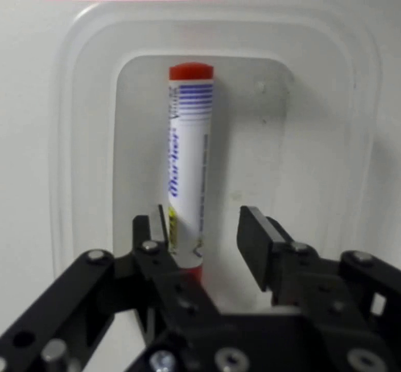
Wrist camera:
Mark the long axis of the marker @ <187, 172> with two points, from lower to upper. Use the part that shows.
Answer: <182, 278> and <193, 62>
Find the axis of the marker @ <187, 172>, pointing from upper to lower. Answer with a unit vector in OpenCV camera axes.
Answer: x=-0.06, y=0.96, z=0.27
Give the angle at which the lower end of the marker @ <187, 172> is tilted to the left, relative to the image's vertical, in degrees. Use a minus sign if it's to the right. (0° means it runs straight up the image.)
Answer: 3
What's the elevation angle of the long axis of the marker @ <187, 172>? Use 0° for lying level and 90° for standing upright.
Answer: 2 degrees
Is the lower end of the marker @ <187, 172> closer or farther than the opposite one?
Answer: farther
